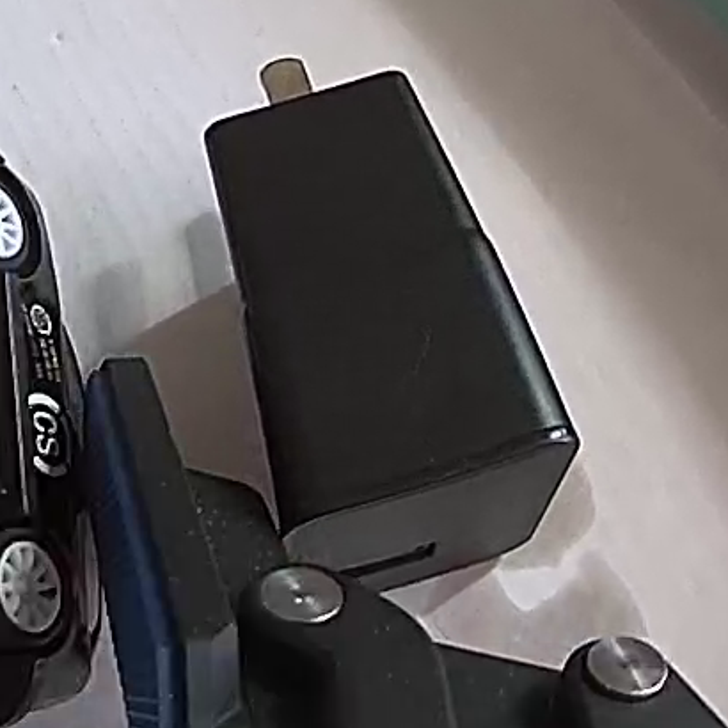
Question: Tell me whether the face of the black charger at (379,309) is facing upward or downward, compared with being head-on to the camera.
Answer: Upward.

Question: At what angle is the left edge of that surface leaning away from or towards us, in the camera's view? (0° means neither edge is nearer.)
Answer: 5° away from us.

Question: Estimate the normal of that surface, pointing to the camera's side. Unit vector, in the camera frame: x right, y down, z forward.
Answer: x=-0.08, y=-0.38, z=-0.92

